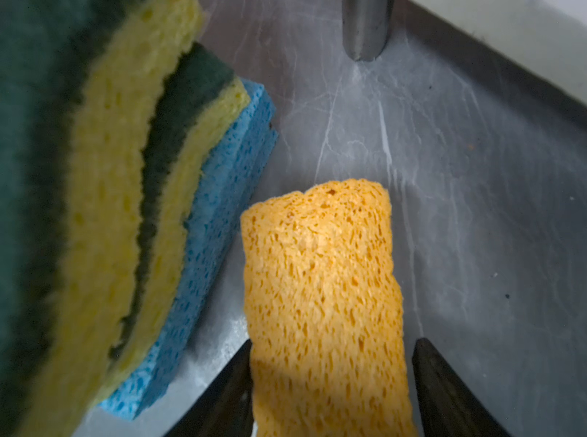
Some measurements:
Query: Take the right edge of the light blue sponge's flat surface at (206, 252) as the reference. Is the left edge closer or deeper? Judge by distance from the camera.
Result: Closer.
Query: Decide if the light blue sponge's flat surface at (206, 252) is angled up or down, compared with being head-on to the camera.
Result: Down.
